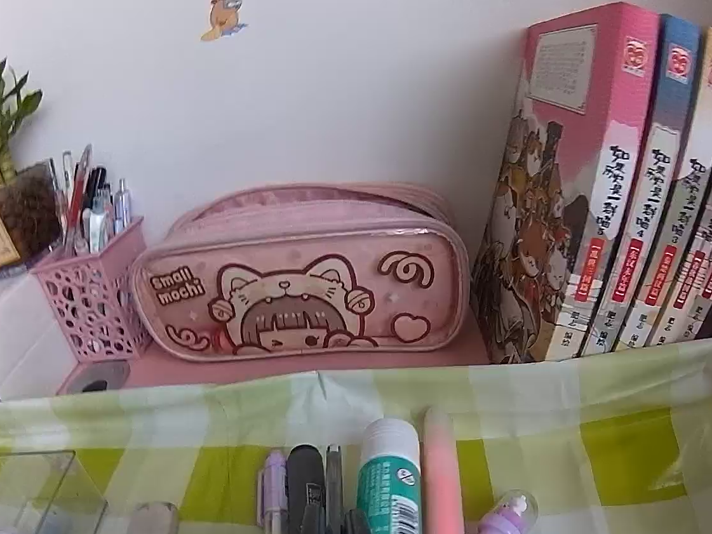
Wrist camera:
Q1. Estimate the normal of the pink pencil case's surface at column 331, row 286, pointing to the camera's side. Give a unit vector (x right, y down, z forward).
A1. x=0.02, y=0.39, z=-0.92

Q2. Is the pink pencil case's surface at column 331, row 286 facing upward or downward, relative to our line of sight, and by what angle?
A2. 25° down

